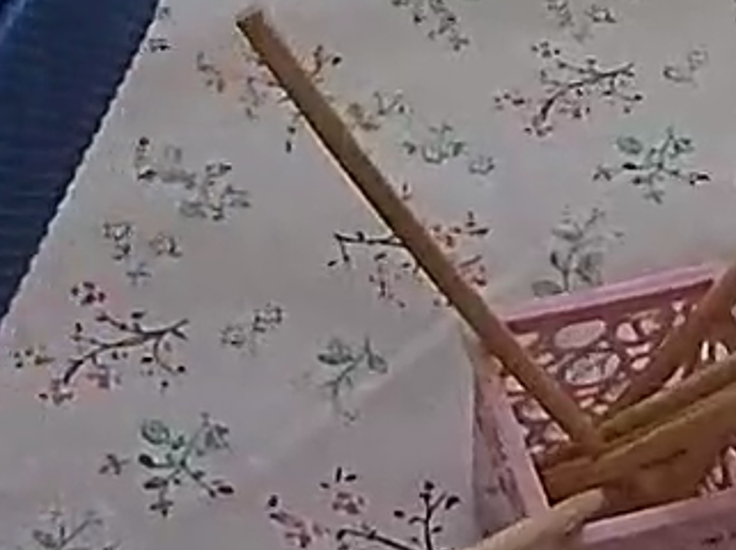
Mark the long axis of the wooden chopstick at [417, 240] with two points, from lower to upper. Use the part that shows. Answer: [601, 455] and [247, 12]
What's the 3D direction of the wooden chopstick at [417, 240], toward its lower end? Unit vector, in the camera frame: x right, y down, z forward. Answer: [0.56, 0.73, 0.40]
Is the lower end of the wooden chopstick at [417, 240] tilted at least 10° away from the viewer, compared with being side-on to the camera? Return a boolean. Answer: True
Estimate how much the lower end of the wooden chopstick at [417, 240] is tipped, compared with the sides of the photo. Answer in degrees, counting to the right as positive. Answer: 39
